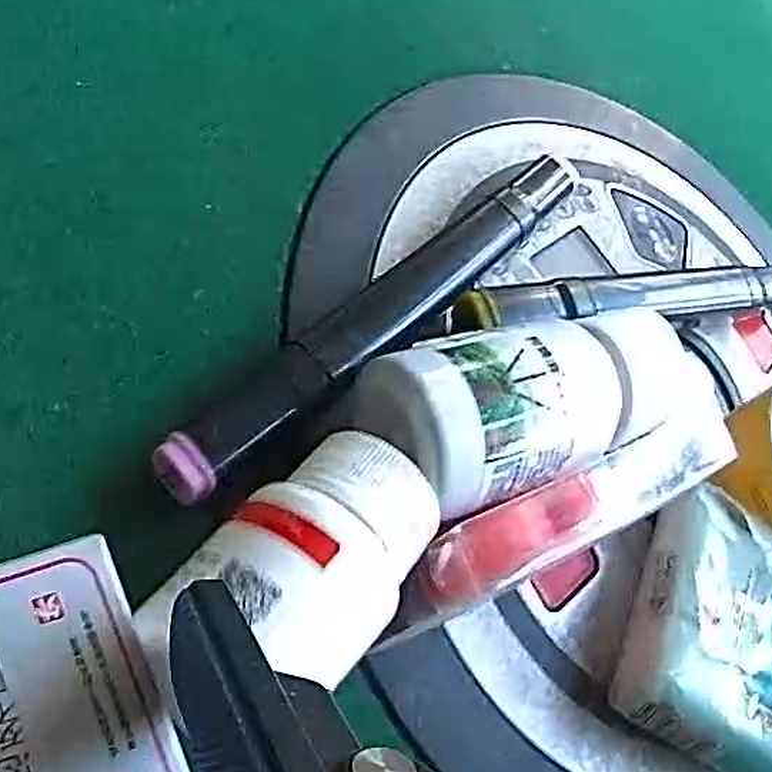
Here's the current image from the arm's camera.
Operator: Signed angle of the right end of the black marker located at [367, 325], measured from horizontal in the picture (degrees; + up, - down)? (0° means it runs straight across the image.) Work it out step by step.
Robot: Ends: right [564, 161]; left [160, 481]
Result: 38
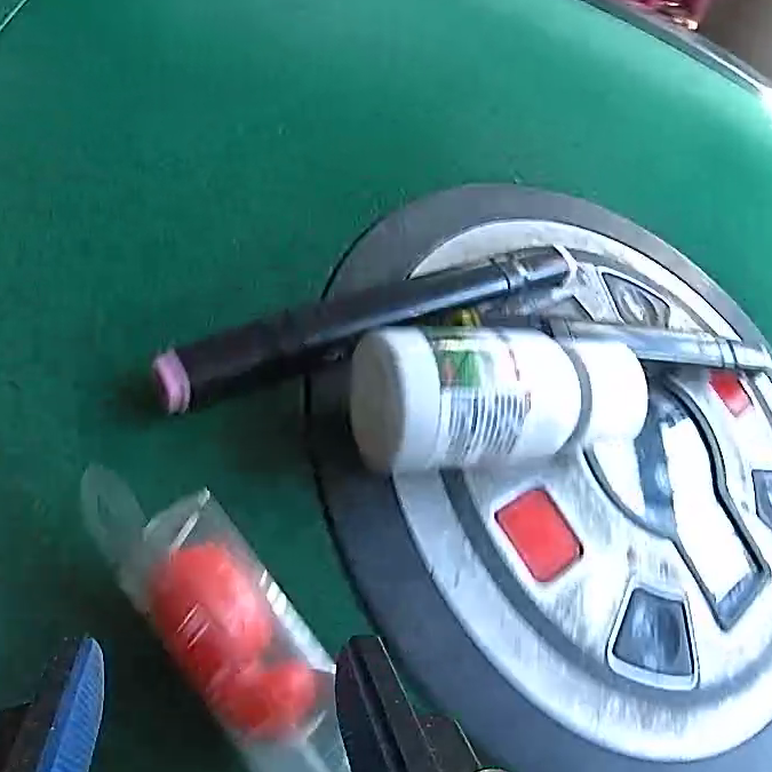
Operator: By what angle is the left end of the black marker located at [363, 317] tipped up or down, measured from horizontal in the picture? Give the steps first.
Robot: Ends: left [157, 389]; right [569, 254]
Result: down by 18 degrees
